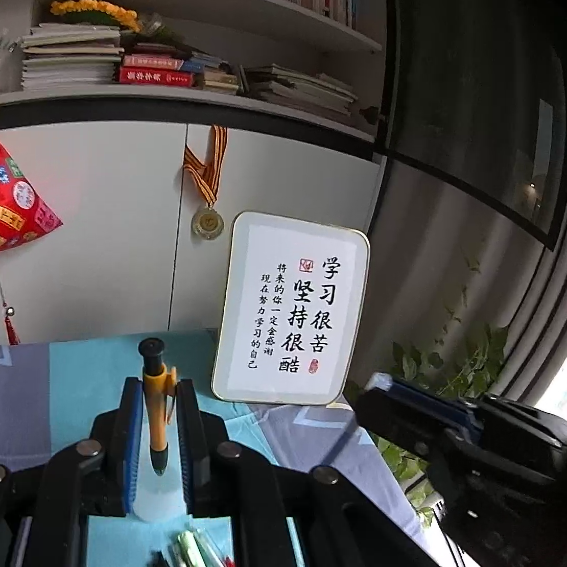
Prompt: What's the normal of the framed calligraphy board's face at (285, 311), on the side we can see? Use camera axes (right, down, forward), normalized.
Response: [0.31, 0.10, -0.94]

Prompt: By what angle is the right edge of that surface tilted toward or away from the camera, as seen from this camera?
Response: Away by 19°.

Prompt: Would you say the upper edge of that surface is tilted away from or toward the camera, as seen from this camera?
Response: Toward.

